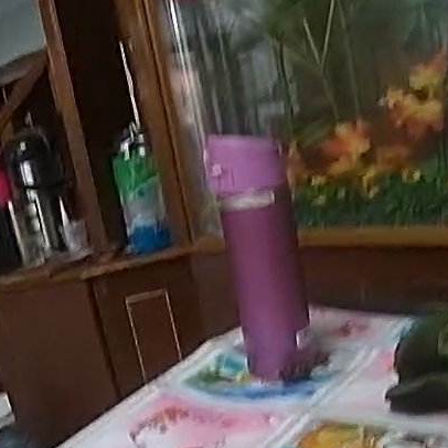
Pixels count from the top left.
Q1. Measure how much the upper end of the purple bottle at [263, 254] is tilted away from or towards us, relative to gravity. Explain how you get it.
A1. Ends: upper [241, 131]; lower [282, 379]
Axis, lower to upper (right, down, forward): x=-0.17, y=-0.98, z=-0.12
Up: x=-0.17, y=-0.98, z=-0.12
Result: 0°.

